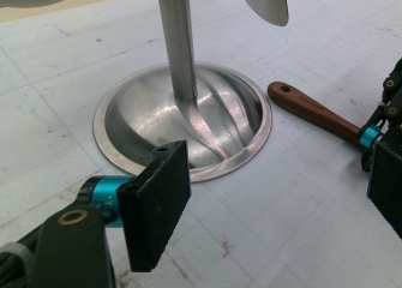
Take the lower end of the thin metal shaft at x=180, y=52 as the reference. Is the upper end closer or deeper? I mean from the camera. closer
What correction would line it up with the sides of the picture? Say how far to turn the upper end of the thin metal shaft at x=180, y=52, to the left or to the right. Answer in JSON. {"turn": "right", "degrees": 8}
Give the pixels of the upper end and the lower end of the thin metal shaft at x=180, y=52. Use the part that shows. x=173, y=0 and x=186, y=99
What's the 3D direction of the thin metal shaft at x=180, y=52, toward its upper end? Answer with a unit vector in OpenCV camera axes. x=-0.07, y=-0.66, z=-0.75
